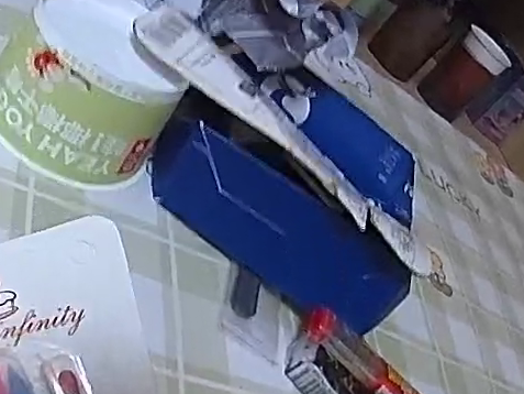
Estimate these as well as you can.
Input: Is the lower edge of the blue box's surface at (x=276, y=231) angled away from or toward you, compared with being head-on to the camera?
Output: away from me
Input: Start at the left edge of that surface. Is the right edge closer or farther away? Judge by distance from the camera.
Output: closer
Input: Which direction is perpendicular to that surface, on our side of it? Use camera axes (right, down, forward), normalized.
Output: x=-0.15, y=0.35, z=-0.93
